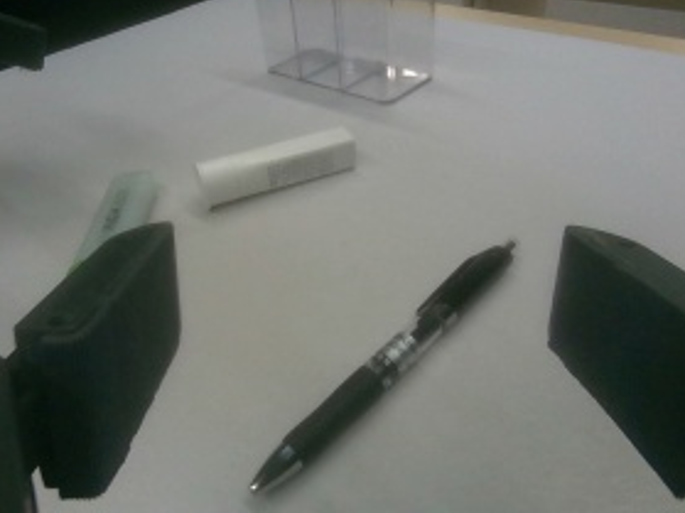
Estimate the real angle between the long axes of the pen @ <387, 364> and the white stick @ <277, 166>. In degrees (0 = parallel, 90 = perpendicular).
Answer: 21°
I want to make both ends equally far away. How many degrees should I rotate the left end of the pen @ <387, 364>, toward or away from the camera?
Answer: turn it 32° away from the camera
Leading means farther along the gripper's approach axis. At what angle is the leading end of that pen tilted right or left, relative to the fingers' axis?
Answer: 47° right
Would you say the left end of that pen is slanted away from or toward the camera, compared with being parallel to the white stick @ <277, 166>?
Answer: toward
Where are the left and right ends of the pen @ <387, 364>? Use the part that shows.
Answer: <254, 496> and <511, 239>
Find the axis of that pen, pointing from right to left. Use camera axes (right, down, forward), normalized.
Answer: x=-0.67, y=0.52, z=-0.54
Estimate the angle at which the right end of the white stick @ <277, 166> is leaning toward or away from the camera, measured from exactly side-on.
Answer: 15° away
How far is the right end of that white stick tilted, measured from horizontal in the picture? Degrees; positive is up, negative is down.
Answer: 16
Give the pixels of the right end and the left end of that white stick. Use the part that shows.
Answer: <355, 144> and <197, 189>
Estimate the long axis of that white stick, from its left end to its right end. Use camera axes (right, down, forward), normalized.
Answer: x=0.89, y=-0.31, z=0.32
